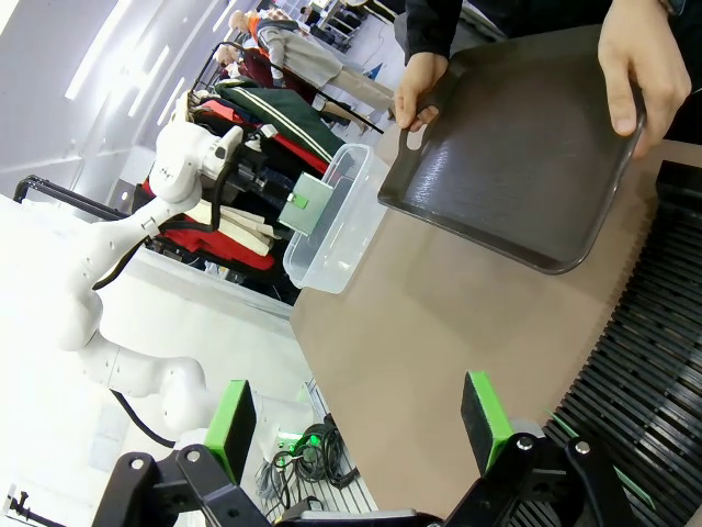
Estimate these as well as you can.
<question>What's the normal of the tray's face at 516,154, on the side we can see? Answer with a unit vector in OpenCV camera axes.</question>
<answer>(-0.84, -0.35, -0.41)</answer>
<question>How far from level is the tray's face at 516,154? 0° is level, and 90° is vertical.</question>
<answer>2°</answer>
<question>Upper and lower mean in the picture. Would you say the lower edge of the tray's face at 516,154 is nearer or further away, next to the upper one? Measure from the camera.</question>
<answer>Nearer</answer>
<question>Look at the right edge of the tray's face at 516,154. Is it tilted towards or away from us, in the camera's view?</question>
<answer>Towards</answer>
